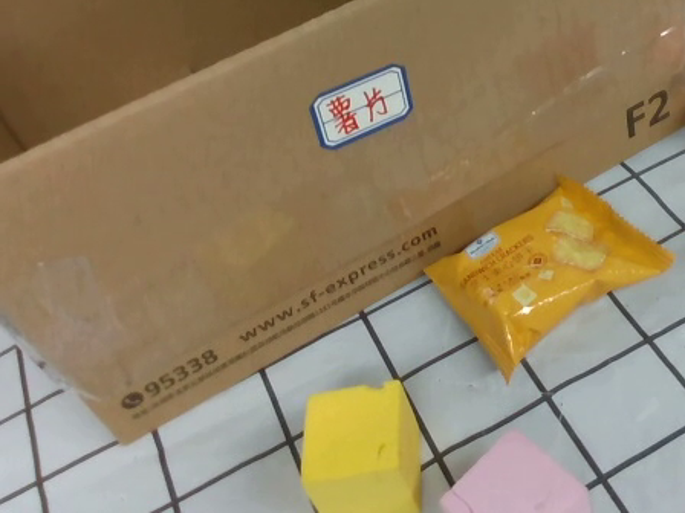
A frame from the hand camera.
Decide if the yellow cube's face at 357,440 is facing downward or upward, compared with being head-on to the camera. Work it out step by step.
Normal (right, down, forward): x=-0.29, y=-0.64, z=-0.71
Result: up
